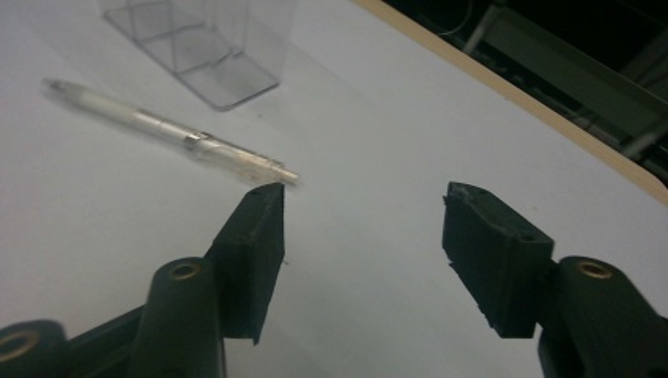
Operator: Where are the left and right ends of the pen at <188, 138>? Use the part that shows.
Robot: <43, 80> and <296, 183>
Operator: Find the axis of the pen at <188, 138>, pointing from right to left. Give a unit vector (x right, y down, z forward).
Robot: x=-0.92, y=-0.38, z=-0.08
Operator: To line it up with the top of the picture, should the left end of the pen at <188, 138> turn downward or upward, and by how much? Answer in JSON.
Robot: {"turn": "down", "degrees": 22}
